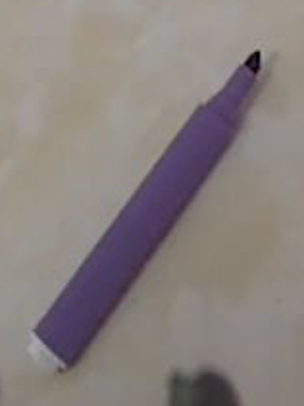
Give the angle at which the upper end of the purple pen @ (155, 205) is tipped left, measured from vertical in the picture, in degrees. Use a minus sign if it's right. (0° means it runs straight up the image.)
-35
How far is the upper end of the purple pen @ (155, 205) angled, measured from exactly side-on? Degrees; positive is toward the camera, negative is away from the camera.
-3
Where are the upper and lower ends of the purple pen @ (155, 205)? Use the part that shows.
(262, 54) and (42, 365)
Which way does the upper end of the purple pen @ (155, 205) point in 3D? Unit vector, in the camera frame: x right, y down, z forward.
x=0.63, y=-0.78, z=0.06
